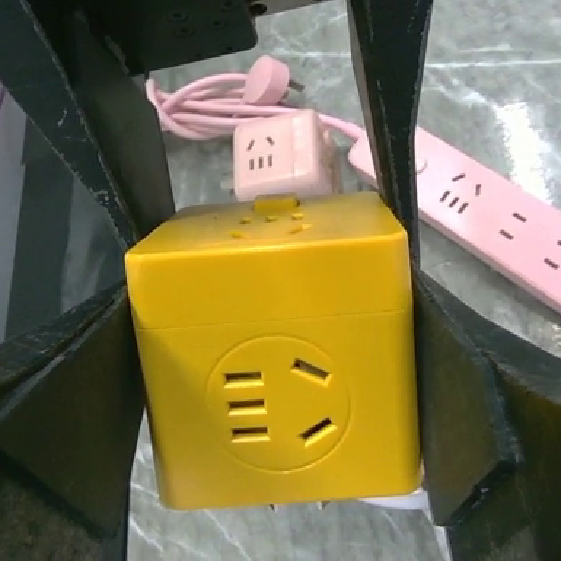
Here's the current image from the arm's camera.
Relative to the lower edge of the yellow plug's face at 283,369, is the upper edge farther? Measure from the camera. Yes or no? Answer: no
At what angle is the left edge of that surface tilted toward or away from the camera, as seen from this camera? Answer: away by 4°
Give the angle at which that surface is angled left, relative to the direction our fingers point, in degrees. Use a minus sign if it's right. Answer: 1
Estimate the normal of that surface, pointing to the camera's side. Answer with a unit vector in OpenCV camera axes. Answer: x=-0.06, y=0.29, z=-0.96
